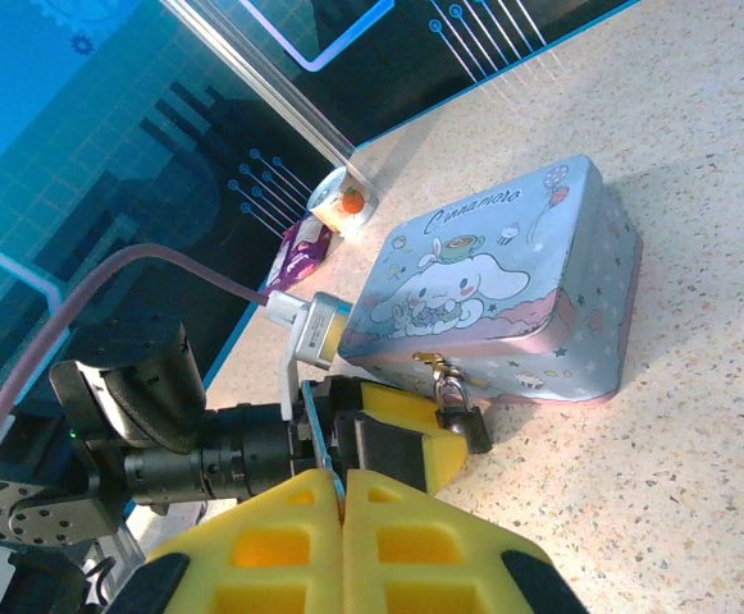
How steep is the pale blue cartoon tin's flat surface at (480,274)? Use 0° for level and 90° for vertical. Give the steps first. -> Normal (right, down, forward): x=-0.68, y=-0.55, z=-0.48
Up: x=-0.68, y=-0.56, z=-0.47
Result: 1 deg
